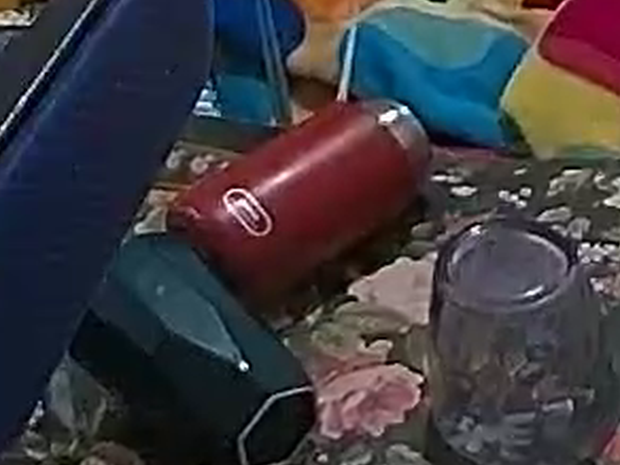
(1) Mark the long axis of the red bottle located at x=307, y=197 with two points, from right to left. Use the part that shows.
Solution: x=422, y=128 and x=191, y=263
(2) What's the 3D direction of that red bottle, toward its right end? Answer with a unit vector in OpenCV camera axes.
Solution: [0.75, -0.49, 0.44]
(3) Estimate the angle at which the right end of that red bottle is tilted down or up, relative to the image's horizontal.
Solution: Up by 30°
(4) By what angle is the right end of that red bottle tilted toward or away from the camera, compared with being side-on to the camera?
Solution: Away from the camera by 27°
